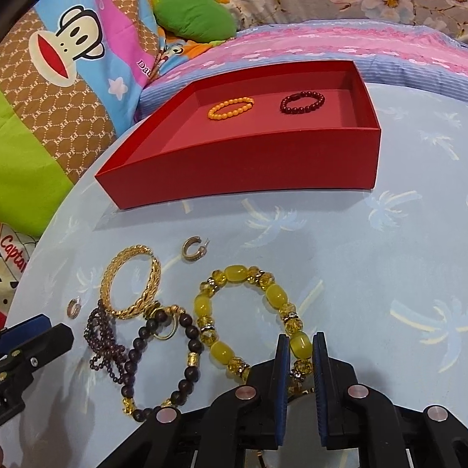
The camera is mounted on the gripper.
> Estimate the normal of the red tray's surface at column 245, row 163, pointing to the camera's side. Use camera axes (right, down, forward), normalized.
[-0.22, 0.80, -0.56]
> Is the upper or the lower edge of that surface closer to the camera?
The upper edge
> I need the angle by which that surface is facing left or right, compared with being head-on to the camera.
Left by 16°
